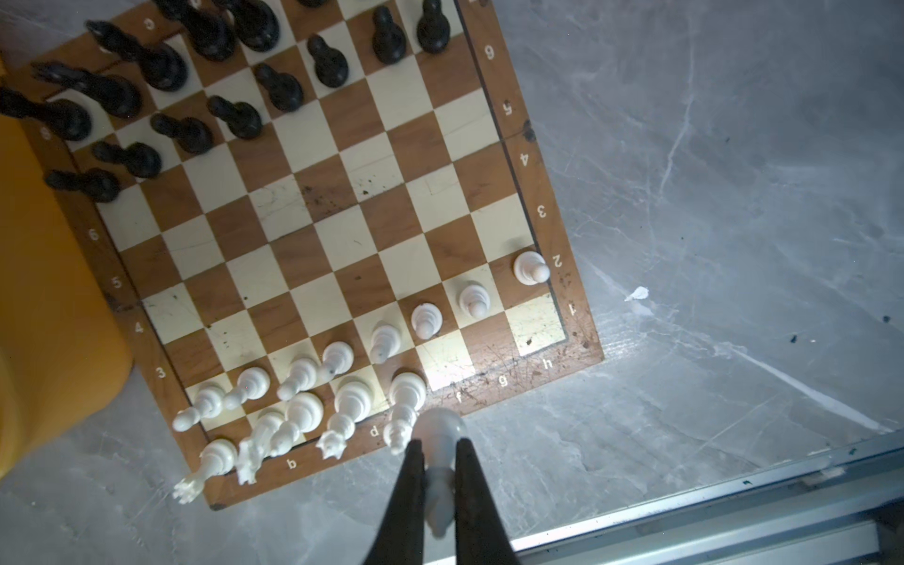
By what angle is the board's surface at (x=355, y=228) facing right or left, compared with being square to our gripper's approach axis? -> 2° left.
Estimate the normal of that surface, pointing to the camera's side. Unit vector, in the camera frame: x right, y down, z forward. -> [0.02, 0.15, -0.99]
